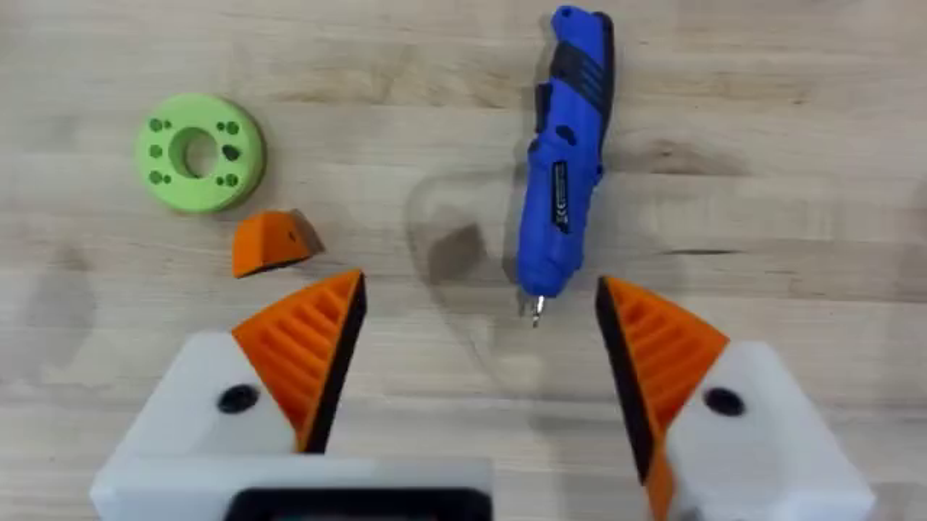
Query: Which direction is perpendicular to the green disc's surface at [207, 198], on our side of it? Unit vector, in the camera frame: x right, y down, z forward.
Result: [-0.04, 0.08, -1.00]
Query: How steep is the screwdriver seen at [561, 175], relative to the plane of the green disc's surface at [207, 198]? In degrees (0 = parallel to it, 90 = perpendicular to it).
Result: 2 degrees
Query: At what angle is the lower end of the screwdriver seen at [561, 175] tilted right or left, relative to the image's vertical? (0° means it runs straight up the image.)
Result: 11 degrees left
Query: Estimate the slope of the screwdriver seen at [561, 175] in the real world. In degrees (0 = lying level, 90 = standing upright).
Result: 3 degrees
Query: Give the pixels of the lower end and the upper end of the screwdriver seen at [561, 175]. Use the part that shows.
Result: [532, 326] and [594, 8]
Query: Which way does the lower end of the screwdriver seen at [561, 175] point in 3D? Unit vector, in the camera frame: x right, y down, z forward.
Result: [-0.19, 0.98, 0.04]
